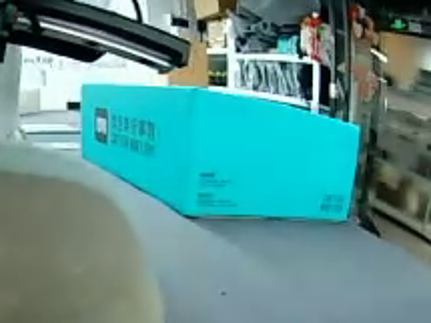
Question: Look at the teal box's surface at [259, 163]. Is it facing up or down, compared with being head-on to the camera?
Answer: down

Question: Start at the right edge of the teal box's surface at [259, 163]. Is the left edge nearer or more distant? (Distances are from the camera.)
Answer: nearer

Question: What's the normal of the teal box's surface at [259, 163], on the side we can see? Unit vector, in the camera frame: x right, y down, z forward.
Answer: (0.57, 0.20, -0.80)

